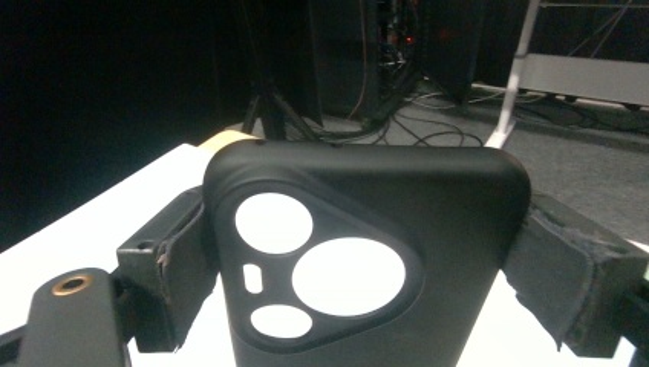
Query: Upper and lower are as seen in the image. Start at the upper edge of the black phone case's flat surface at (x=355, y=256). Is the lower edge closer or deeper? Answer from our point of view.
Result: deeper
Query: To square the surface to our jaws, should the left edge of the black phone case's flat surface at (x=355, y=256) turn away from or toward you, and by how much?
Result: 0 degrees
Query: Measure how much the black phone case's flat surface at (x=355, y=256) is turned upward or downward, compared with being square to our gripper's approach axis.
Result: 6 degrees down
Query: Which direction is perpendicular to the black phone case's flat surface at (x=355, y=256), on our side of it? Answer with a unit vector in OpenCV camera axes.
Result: [0.01, 0.41, -0.91]
